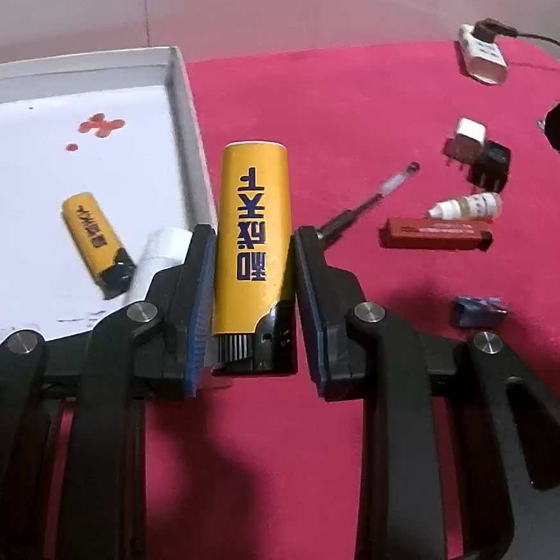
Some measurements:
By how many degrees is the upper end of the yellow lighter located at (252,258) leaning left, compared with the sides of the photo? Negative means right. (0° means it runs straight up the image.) 0
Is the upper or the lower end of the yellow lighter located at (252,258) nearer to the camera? the lower end
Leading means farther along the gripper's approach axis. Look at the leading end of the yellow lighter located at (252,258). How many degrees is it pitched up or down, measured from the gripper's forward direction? up by 40 degrees
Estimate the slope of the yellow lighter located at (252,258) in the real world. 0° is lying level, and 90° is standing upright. 16 degrees
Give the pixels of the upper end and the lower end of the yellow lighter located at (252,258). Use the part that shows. (252,141) and (252,374)
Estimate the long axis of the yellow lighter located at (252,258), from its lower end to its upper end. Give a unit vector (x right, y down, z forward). x=-0.03, y=-0.96, z=0.26
